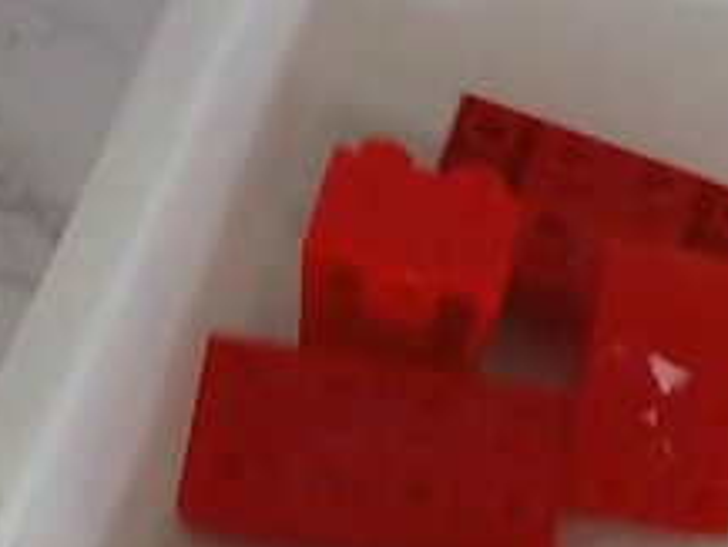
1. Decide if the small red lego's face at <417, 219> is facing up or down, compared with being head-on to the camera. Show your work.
Normal (right, down, forward): [0.04, -0.40, -0.91]
Result: Up.
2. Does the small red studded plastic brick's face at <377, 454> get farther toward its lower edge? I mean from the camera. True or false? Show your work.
Normal (right, down, forward): [0.02, -0.40, -0.92]
Result: False.
